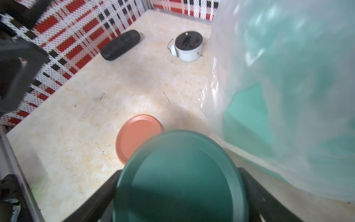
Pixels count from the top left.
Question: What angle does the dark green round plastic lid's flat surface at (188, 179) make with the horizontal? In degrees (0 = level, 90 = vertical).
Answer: 13°

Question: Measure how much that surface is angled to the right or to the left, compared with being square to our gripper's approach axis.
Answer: 6° left

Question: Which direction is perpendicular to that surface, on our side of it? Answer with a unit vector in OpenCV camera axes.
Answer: (-0.08, -0.27, -0.96)

